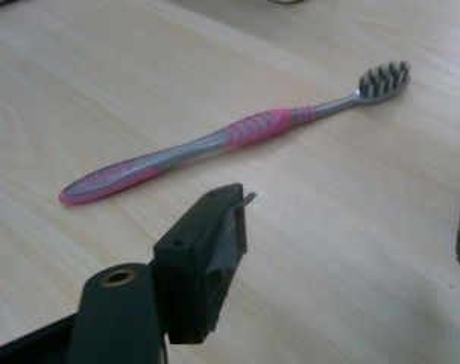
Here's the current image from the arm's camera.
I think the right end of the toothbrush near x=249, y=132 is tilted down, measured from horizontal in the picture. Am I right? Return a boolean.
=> false
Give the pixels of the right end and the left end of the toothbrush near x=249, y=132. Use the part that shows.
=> x=412, y=79 and x=57, y=195
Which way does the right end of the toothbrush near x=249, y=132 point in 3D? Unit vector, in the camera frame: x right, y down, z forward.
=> x=0.94, y=-0.34, z=-0.10
